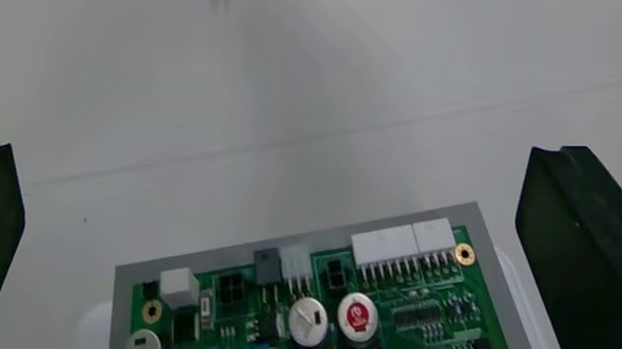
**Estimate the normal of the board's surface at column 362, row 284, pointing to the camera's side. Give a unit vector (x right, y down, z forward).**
[-0.01, -0.30, -0.95]

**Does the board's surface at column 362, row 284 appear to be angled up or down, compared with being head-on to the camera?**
Up.

